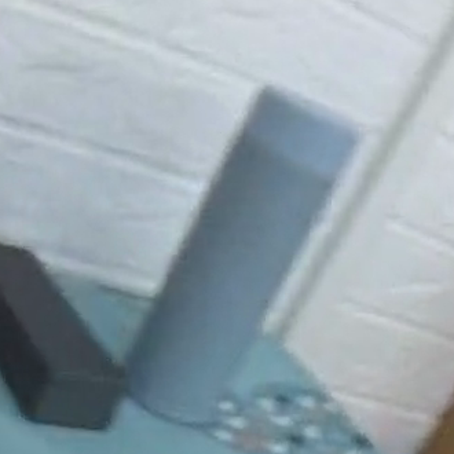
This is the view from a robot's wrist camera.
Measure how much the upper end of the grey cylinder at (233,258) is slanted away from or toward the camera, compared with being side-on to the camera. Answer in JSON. {"direction": "toward", "degrees": 14}
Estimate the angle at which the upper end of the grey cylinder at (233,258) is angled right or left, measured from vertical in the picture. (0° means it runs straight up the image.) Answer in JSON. {"direction": "right", "degrees": 25}
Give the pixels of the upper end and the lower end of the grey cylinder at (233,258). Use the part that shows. (307,103) and (161,414)
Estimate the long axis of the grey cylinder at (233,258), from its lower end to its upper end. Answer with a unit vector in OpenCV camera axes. x=0.41, y=-0.89, z=-0.21
